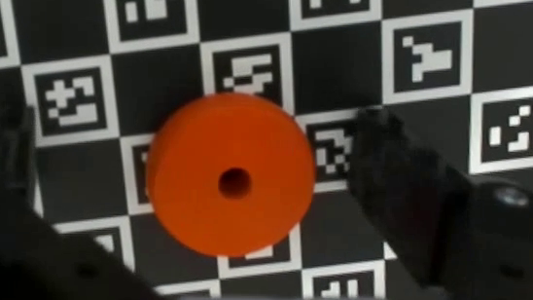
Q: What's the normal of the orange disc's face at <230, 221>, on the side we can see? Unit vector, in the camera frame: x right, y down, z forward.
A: [0.25, 0.36, -0.90]
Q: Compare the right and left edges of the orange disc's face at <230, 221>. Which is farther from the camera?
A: Right.
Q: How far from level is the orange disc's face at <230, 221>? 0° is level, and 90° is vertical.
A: 3 degrees.
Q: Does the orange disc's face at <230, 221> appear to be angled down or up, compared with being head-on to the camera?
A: Down.
